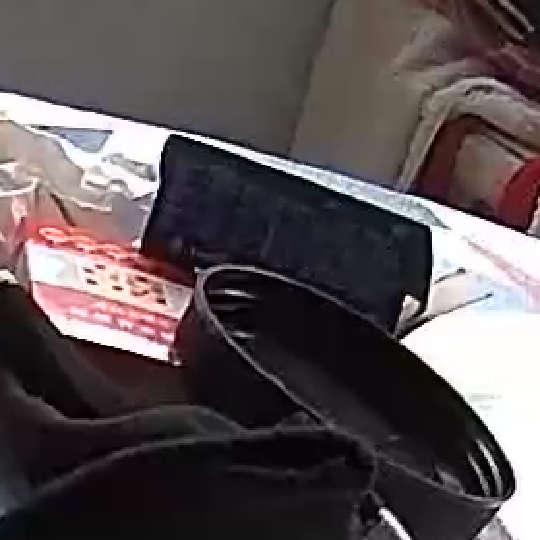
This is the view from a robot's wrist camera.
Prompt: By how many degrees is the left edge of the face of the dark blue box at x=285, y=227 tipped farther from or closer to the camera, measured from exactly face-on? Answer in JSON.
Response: {"direction": "farther", "degrees": 1}

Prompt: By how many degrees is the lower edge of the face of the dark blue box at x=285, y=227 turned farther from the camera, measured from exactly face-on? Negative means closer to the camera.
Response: -6

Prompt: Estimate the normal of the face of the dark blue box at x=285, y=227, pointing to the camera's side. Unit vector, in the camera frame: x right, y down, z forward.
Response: x=-0.03, y=-0.07, z=-1.00

